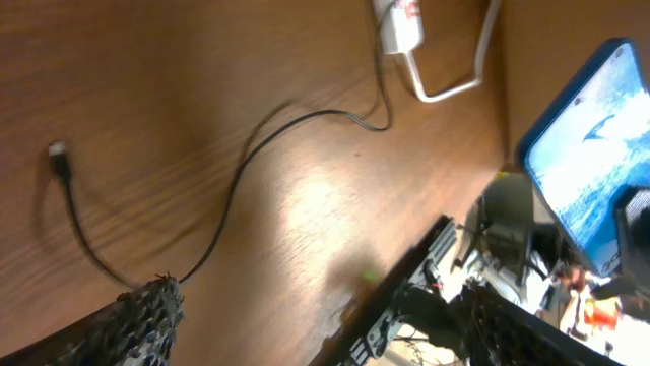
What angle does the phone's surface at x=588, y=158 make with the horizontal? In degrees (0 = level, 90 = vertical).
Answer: 27 degrees
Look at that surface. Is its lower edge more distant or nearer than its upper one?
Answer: more distant
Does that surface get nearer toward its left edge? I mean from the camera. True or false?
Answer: true
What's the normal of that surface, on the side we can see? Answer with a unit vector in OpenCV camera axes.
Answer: (0.30, 0.41, -0.86)
